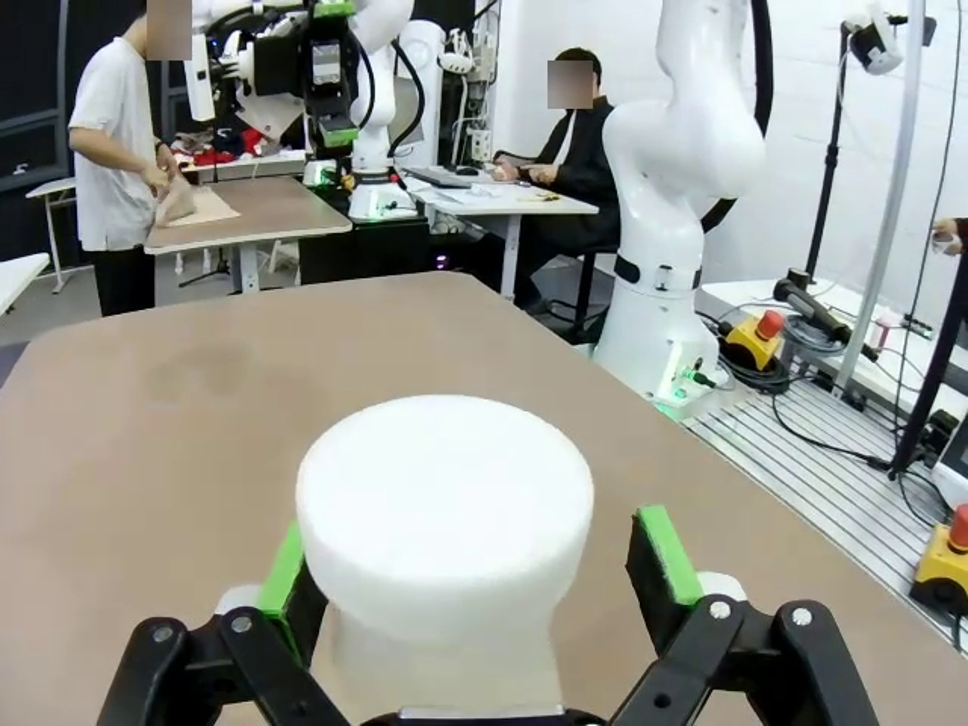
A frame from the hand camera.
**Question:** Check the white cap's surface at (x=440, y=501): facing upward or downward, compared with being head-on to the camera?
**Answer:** Upward.

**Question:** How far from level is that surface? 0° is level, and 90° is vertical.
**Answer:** 2°.

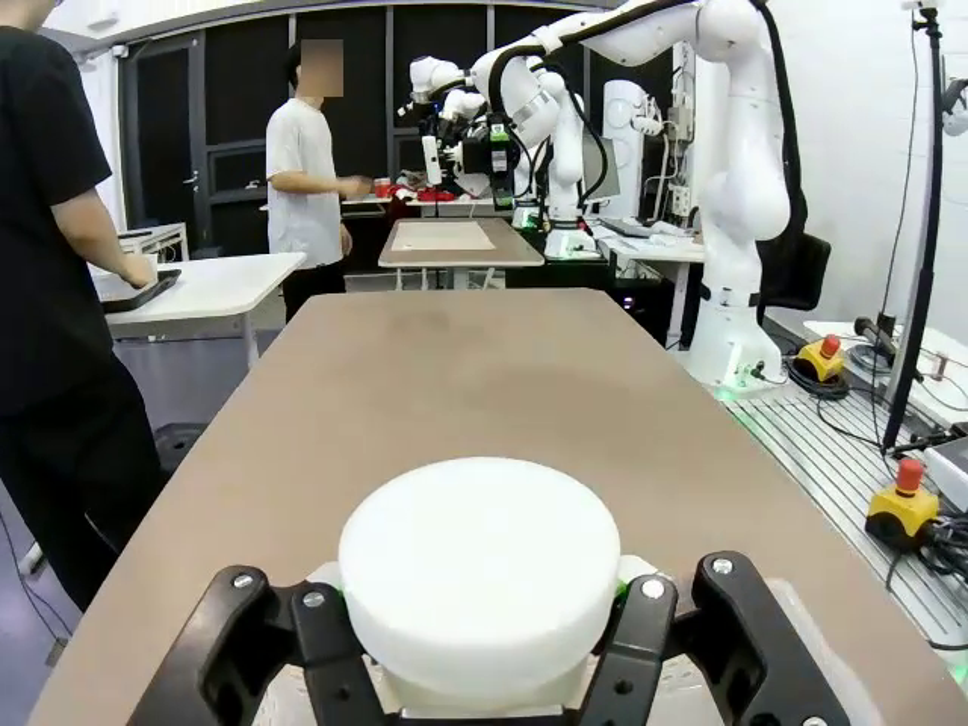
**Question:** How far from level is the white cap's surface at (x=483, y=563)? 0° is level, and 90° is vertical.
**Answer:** 6°.

